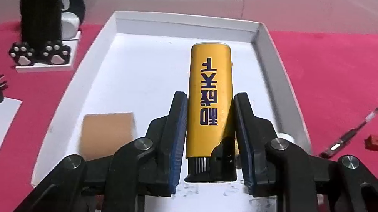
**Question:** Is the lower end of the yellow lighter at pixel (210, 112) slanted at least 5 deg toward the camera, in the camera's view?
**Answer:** yes

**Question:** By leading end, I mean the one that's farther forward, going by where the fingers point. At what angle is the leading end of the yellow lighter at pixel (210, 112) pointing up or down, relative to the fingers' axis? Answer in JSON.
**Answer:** {"direction": "up", "degrees": 40}

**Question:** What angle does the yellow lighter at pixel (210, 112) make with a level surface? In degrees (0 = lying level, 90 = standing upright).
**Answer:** 20 deg

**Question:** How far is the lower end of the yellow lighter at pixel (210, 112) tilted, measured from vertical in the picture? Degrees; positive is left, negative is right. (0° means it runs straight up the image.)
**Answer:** 0

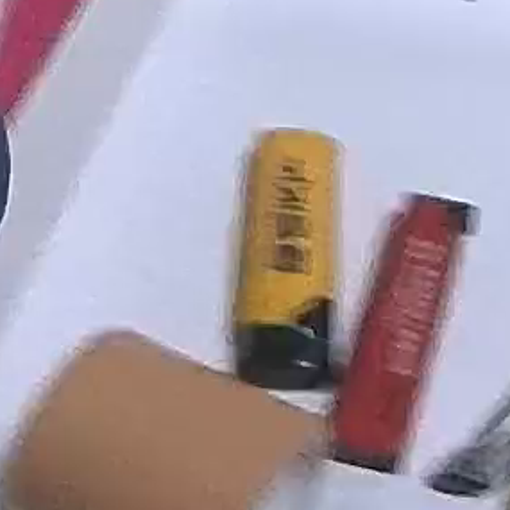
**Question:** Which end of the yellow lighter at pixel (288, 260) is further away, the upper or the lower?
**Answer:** the upper end

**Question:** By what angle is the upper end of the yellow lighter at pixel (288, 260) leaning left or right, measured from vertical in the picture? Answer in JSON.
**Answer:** {"direction": "right", "degrees": 3}

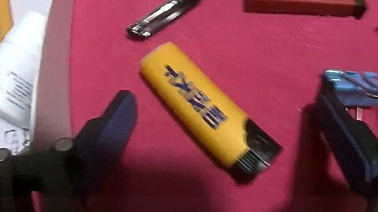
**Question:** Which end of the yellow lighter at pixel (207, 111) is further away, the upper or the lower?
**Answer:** the upper end

